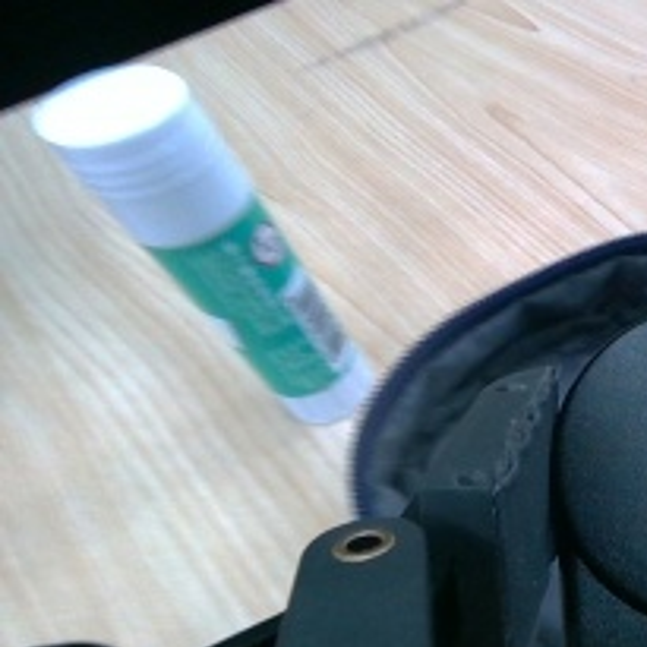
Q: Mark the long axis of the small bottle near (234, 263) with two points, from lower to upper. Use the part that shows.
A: (353, 411) and (82, 77)
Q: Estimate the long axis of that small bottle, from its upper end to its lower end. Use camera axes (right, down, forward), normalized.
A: x=0.41, y=0.62, z=0.67
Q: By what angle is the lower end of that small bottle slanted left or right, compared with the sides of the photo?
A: right by 39 degrees
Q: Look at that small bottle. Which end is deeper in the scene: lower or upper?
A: lower
